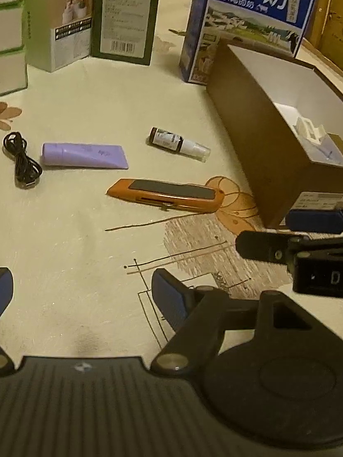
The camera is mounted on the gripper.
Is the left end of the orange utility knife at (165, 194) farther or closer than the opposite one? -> closer
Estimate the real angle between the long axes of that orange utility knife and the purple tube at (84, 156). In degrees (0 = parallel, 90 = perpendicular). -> 23 degrees
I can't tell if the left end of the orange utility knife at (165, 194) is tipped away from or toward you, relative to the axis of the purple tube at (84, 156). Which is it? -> away
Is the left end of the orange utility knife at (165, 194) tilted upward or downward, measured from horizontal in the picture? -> up
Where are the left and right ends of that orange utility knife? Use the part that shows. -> (107, 186) and (223, 203)
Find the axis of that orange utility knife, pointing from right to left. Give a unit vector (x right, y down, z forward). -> x=-0.97, y=-0.13, z=-0.19
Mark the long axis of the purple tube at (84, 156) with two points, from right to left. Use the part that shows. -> (128, 158) and (41, 153)
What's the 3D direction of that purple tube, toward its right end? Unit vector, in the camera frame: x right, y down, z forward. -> x=0.84, y=-0.03, z=0.54
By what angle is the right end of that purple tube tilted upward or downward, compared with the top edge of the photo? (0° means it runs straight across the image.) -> down by 3 degrees
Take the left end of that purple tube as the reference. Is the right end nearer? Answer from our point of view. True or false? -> false
